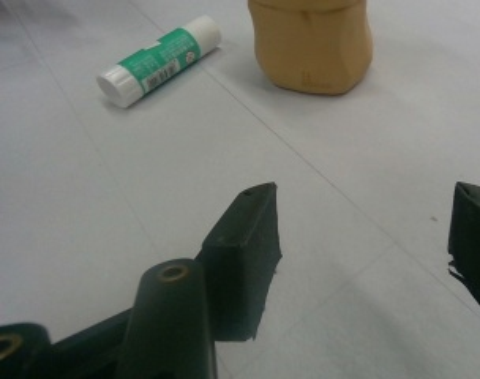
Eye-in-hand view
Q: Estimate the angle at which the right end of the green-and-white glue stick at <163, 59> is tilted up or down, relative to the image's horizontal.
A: up by 32°
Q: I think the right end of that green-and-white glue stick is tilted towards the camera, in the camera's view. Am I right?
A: no
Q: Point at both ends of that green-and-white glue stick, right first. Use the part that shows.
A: <217, 26> and <106, 94>
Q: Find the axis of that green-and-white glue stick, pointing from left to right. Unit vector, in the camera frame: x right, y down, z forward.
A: [0.63, -0.68, 0.38]
